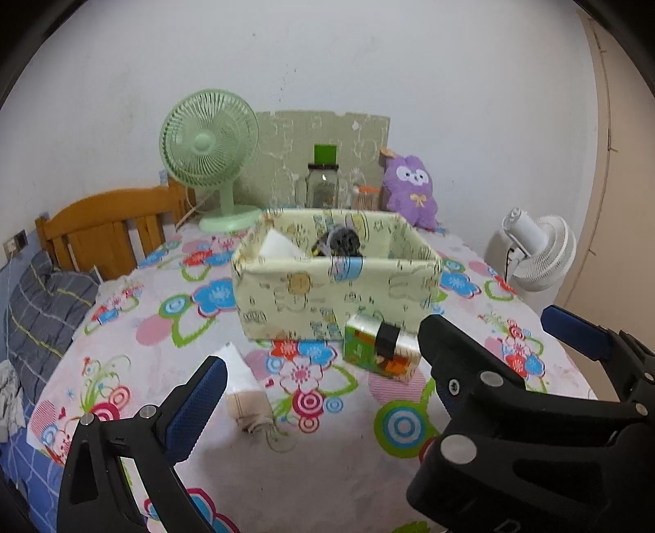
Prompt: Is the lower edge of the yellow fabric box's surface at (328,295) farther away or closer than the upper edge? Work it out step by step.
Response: Normal (right, down, forward): [0.07, 0.51, -0.86]
Result: farther away

